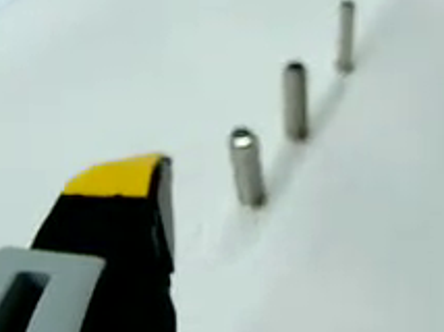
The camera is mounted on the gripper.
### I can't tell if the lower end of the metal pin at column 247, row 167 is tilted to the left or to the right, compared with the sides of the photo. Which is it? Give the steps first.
Ends: lower column 254, row 207; upper column 241, row 127
Result: Right.

